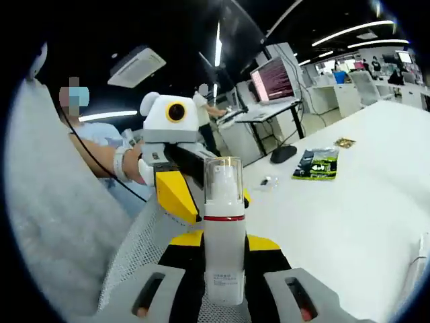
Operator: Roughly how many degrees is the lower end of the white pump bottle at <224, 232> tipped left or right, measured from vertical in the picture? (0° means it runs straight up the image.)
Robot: 1 degree right.
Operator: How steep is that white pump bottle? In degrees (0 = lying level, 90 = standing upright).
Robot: 52 degrees.
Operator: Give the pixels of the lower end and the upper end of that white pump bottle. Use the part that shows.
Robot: <225, 306> and <223, 157>
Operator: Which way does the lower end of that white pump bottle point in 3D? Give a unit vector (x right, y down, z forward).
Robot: x=0.01, y=0.99, z=-0.17
